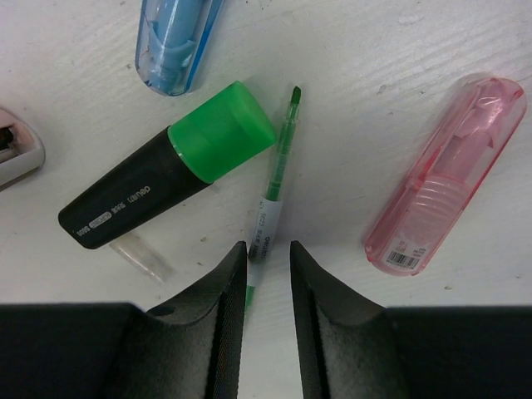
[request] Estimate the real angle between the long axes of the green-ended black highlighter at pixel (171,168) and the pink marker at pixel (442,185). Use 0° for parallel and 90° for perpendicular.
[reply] 36 deg.
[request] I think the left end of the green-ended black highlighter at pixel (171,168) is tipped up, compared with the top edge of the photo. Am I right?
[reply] No.
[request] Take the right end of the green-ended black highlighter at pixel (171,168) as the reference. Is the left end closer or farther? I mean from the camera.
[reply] Farther.
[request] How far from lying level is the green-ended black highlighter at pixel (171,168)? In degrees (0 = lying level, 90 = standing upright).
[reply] 2 deg.
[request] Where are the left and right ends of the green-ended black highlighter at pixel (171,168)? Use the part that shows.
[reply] (72,238) and (259,106)
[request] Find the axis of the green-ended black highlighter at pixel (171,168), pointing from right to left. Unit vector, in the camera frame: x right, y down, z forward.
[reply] [-0.81, 0.46, 0.36]
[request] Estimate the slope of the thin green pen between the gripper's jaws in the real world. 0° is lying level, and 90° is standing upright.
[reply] 3 deg.
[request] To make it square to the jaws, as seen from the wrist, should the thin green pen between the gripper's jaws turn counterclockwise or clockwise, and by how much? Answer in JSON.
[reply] {"turn": "counterclockwise", "degrees": 13}
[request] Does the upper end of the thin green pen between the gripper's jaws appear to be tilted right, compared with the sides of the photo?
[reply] Yes.
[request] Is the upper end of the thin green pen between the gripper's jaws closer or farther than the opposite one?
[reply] Closer.
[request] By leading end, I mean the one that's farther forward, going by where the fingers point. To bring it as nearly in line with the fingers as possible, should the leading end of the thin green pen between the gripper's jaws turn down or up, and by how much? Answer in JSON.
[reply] {"turn": "down", "degrees": 65}
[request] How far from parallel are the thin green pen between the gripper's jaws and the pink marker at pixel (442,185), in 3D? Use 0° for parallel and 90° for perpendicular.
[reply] 9 deg.
